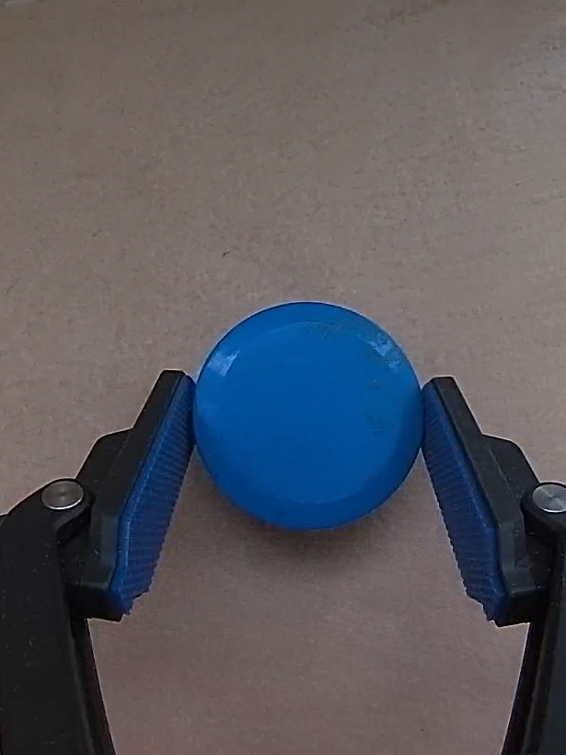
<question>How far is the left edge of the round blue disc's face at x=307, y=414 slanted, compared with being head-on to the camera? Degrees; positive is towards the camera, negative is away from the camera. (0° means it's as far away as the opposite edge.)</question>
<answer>5</answer>
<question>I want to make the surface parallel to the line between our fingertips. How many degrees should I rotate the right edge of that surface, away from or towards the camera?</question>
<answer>Turn it 4° towards the camera.</answer>
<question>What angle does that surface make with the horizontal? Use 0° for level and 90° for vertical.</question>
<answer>8°.</answer>
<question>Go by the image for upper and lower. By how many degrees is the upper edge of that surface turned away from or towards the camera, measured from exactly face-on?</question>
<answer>0°.</answer>
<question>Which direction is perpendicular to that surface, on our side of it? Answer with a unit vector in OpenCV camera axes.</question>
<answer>(0.05, -0.07, -1.00)</answer>
